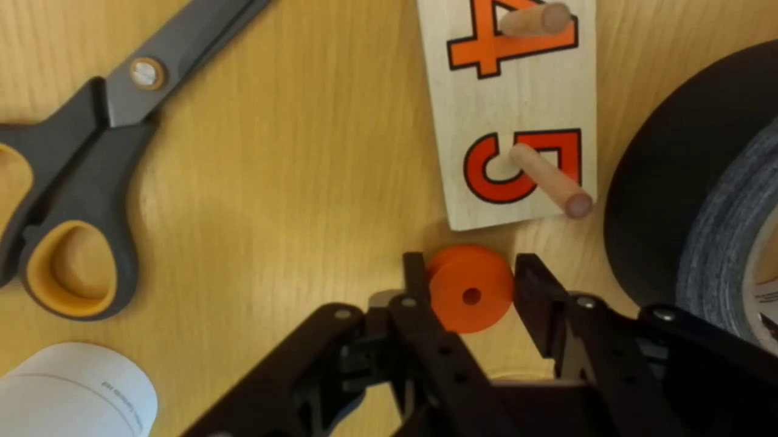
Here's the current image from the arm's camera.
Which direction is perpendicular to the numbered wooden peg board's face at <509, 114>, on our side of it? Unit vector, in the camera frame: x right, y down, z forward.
(0.01, 0.35, -0.94)

